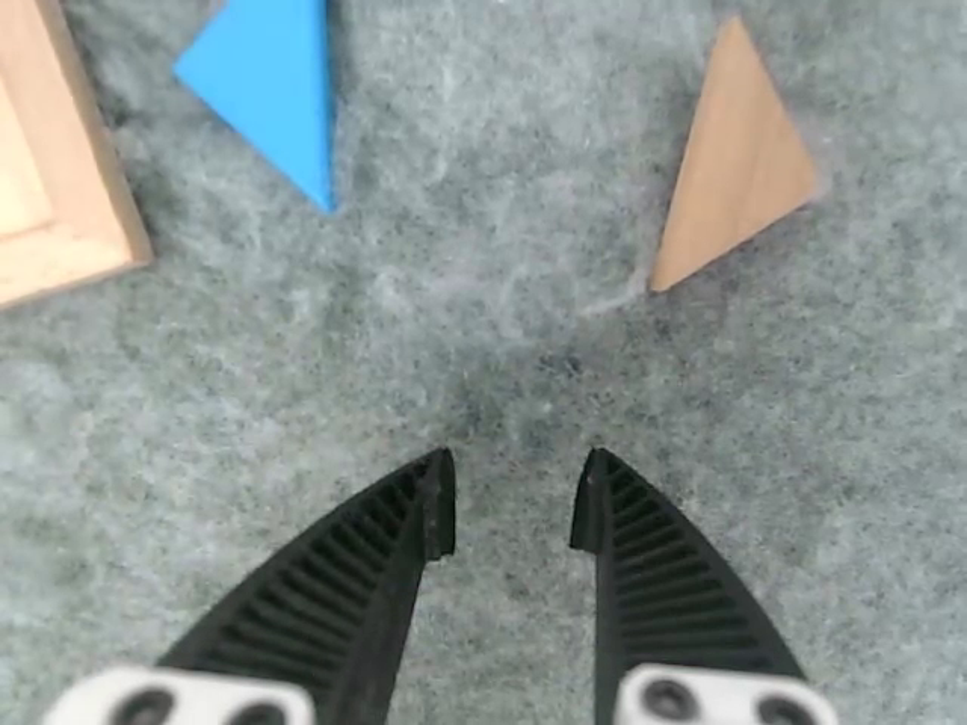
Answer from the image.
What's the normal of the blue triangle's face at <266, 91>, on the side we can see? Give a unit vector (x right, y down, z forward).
[0.08, 0.16, -0.98]
